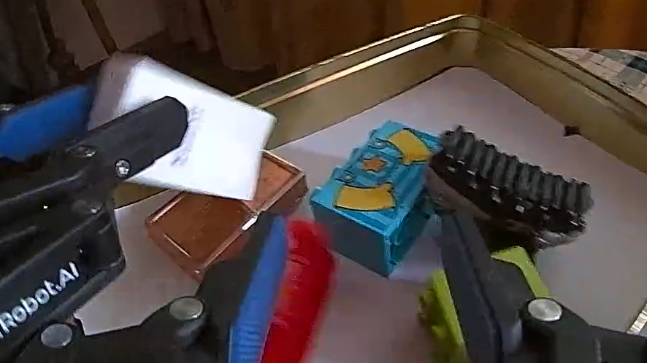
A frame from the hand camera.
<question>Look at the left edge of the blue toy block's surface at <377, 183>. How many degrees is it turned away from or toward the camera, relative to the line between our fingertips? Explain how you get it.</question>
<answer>Normal (right, down, forward): [-0.12, -0.69, -0.71]
Line between the fingertips: [1.00, 0.01, -0.08]
Result: away from the camera by 4°</answer>
